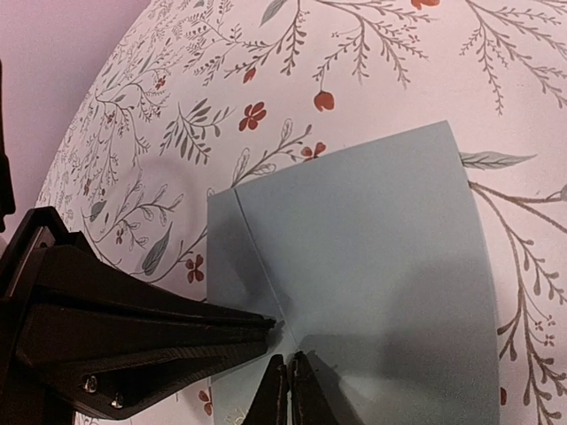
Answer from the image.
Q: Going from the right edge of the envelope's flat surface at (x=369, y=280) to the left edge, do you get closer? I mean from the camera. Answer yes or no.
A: no
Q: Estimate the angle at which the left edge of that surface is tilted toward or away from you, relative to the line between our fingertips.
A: away by 31 degrees
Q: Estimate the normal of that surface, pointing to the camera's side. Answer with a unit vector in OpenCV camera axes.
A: x=-0.53, y=-0.27, z=-0.80
